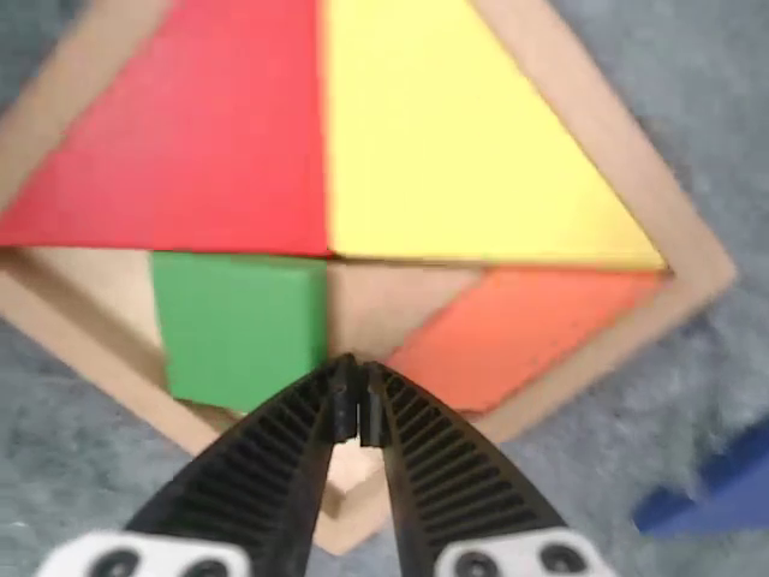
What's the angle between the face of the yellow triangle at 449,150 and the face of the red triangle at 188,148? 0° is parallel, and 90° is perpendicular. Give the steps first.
Normal (right, down, forward): [0.00, 0.37, -0.93]
Other normal: [-0.01, 0.37, -0.93]
Result: 1°
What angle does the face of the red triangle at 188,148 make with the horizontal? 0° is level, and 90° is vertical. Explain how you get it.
Normal (right, down, forward): [-0.01, 0.37, -0.93]
Up: [-0.01, 0.38, -0.92]
Result: 1°
